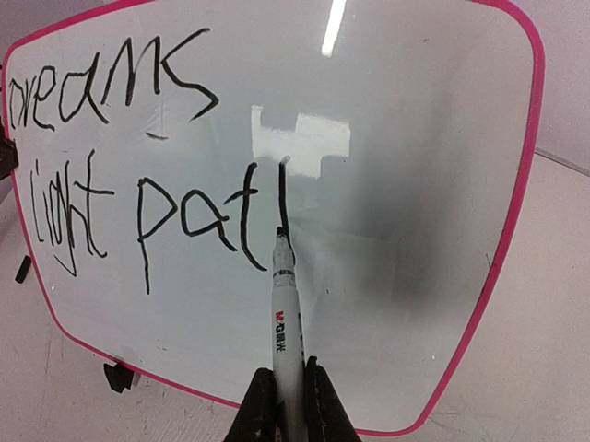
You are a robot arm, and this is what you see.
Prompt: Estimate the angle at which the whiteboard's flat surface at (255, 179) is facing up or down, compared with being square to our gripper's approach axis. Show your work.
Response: Normal (right, down, forward): (-0.22, 0.37, -0.90)
Fingers: (-0.02, -0.44, 0.90)
Result: Up by 4 degrees.

